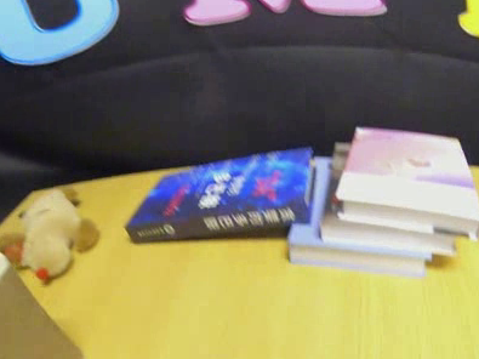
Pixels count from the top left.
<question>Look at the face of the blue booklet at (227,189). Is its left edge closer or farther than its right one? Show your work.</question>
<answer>Normal (right, down, forward): x=-0.32, y=-0.86, z=-0.40
Result: farther</answer>
